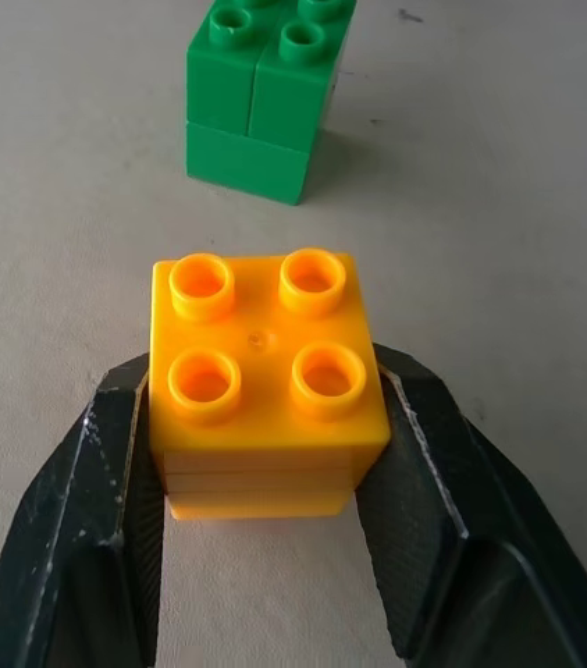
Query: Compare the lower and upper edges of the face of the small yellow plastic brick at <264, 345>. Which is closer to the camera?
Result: The lower edge
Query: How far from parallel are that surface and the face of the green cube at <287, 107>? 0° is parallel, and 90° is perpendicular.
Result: 89°
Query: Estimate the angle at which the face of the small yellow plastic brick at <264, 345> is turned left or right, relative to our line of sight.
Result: 3° right
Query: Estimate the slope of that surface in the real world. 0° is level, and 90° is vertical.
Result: 4°
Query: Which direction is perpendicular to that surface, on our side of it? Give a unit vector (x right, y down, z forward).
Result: (0.08, -0.49, -0.86)
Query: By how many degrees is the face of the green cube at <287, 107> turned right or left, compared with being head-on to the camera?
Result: 15° left
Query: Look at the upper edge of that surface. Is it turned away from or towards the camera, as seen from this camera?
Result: Towards the camera
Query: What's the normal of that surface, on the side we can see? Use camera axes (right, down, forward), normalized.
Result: (-0.22, 0.83, -0.52)
